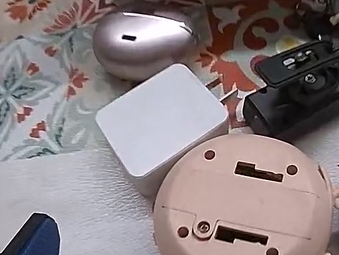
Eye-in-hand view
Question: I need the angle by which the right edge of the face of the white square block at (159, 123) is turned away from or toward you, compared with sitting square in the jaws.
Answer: 5 deg toward me.

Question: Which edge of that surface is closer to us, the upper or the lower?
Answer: The lower edge.

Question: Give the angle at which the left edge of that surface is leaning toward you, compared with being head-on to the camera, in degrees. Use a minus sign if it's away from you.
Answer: -12

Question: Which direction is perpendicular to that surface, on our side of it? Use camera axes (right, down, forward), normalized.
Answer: x=-0.16, y=-0.50, z=-0.85

